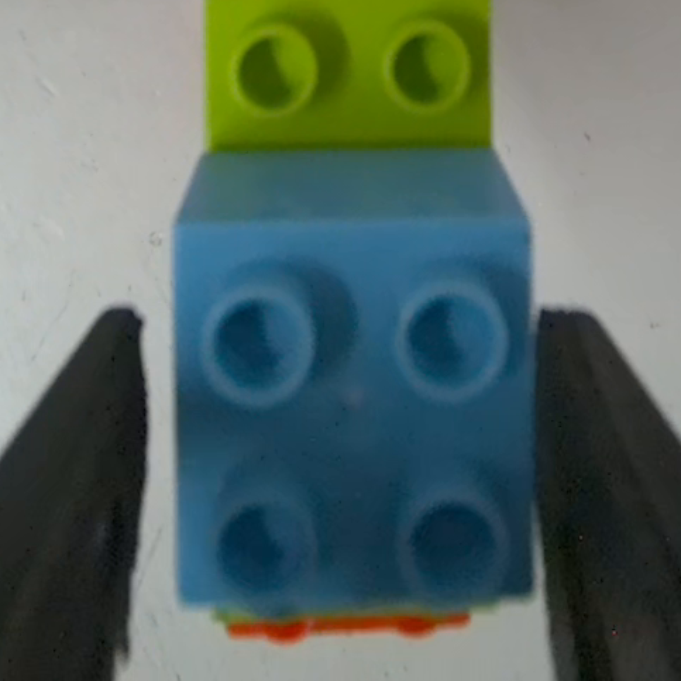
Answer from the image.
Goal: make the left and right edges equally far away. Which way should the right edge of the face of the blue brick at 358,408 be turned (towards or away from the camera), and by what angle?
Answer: turn it 7 deg towards the camera
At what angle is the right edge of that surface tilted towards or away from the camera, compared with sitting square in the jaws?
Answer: 5 deg away from the camera
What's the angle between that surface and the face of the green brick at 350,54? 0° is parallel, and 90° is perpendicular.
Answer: 2 deg
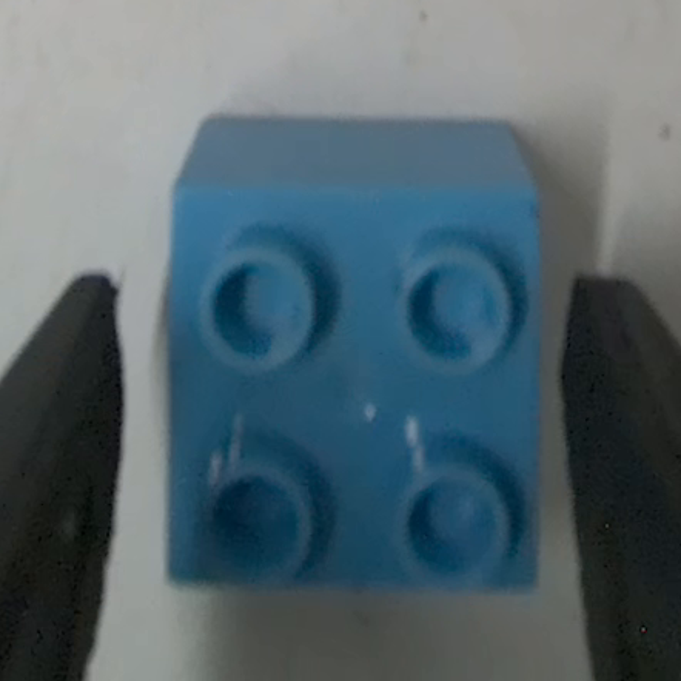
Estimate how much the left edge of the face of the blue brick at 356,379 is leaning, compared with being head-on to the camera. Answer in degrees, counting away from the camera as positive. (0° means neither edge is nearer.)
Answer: 0
